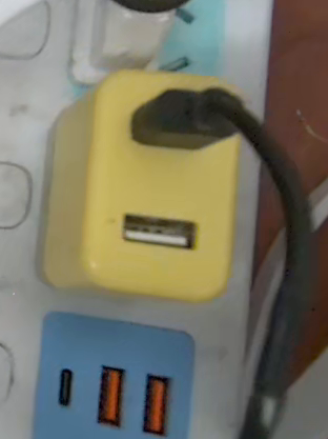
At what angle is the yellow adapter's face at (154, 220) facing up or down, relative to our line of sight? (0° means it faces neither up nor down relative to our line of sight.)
4 degrees up
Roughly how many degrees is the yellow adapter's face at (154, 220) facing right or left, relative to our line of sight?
16 degrees right
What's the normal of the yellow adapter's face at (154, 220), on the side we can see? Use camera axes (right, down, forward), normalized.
(0.28, -0.08, -0.96)
